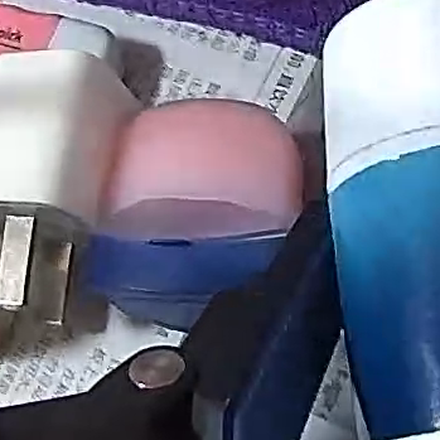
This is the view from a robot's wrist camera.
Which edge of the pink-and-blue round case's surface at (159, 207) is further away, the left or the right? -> Left
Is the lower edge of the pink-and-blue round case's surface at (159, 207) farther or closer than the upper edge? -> Closer
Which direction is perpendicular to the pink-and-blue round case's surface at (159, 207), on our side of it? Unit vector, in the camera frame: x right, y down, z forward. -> [-0.24, -0.30, -0.92]
